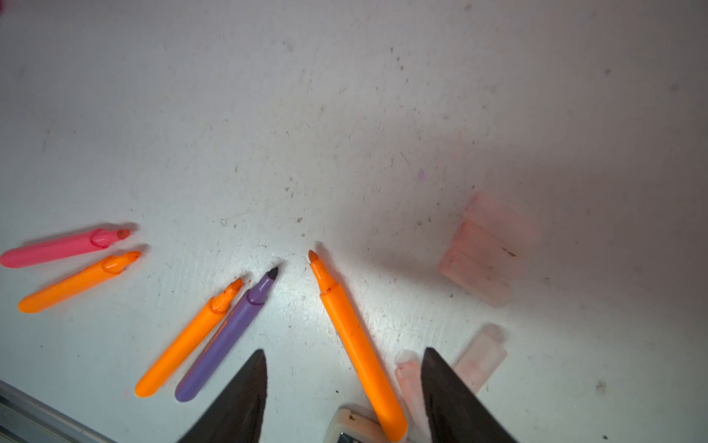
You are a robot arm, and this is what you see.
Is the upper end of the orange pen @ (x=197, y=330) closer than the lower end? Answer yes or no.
yes
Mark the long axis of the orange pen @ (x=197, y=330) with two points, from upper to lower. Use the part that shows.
(x=242, y=280) and (x=138, y=396)
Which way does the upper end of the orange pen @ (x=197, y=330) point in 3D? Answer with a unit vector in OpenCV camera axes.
(0.70, -0.68, -0.19)
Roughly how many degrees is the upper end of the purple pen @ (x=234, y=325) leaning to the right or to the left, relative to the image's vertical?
right by 36 deg
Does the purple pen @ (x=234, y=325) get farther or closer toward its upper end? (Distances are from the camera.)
closer
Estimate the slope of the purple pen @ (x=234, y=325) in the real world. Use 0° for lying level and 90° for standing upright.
0 deg
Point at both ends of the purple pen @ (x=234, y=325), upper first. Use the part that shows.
(x=277, y=267) and (x=178, y=401)
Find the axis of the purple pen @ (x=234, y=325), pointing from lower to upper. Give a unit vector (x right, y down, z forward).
(0.63, -0.76, -0.15)
